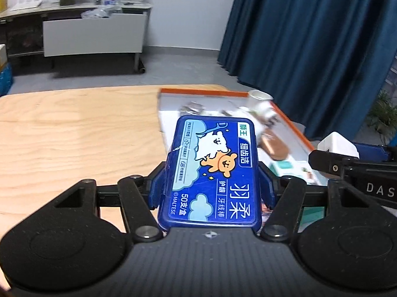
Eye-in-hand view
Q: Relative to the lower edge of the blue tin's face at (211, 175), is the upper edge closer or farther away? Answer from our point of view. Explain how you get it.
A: Normal (right, down, forward): (-0.03, -0.61, -0.80)
Result: farther away
